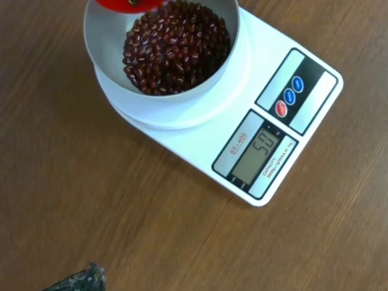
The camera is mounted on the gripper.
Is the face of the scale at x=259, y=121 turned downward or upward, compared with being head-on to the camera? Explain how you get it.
Normal (right, down, forward): (-0.10, -0.15, -0.98)
Result: upward
